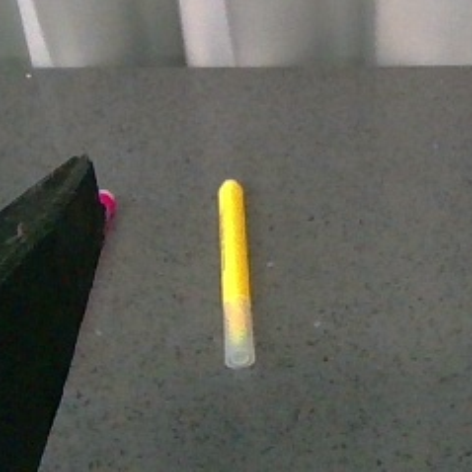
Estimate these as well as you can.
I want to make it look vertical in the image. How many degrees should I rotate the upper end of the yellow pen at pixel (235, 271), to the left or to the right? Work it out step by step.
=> Ends: upper (230, 180); lower (240, 368)
Result: turn it 3° right
